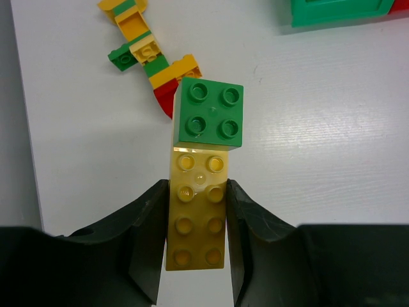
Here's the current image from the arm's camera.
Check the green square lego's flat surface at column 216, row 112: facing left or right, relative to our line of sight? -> Right.
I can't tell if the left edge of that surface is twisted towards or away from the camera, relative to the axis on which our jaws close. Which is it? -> Towards the camera.
